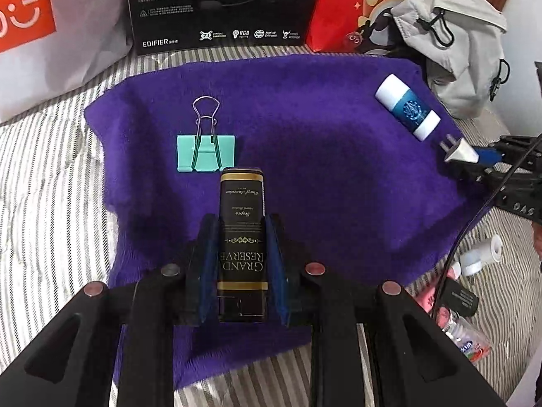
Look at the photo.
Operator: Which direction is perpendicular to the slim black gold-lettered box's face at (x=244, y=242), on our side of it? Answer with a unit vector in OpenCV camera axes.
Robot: (0.14, -0.34, -0.93)
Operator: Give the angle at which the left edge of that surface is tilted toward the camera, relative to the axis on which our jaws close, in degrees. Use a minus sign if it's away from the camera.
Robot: 1
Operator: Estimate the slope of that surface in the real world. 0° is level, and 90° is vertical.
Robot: 4 degrees.
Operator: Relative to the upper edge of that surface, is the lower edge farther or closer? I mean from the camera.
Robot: Closer.
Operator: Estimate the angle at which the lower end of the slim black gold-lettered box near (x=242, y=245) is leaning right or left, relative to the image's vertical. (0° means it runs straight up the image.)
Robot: 1 degree right.
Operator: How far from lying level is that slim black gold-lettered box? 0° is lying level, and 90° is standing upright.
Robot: 2 degrees.
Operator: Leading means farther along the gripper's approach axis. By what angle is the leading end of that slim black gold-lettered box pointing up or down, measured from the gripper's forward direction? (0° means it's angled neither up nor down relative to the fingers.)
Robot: 44 degrees up.
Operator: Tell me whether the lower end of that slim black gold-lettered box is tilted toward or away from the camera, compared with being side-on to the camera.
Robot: Toward the camera.
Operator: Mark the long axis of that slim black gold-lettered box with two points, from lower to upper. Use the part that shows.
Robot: (x=243, y=322) and (x=240, y=168)
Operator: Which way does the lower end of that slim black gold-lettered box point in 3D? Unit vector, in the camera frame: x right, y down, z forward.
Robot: (0.06, 0.94, -0.33)
